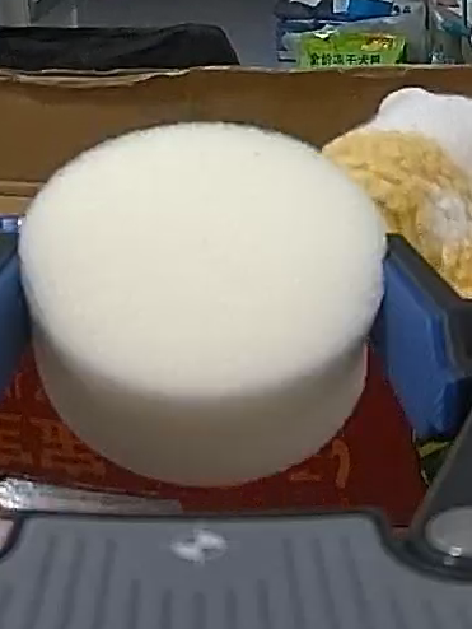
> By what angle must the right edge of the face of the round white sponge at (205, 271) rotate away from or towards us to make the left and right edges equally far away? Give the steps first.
Normal (right, down, forward): [-0.01, -0.50, -0.87]
Result: turn it away from us by 2 degrees
